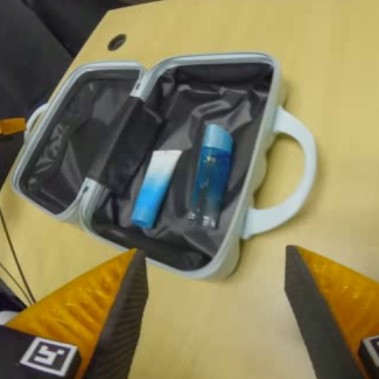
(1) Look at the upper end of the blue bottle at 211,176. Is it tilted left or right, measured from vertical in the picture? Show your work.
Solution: Ends: upper 220,125; lower 201,227
Result: Right
